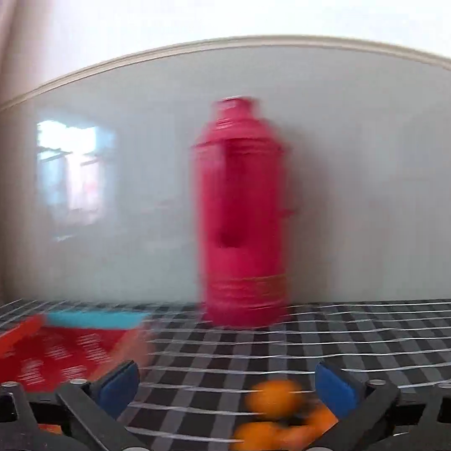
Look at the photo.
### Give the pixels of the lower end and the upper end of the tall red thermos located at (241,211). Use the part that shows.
(247,328) and (234,97)

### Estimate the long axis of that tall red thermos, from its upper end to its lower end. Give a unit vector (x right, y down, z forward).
[0.06, 0.99, 0.08]

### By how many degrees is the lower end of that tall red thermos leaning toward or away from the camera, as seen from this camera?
3 degrees away.

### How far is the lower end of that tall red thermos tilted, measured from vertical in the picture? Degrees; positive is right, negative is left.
3

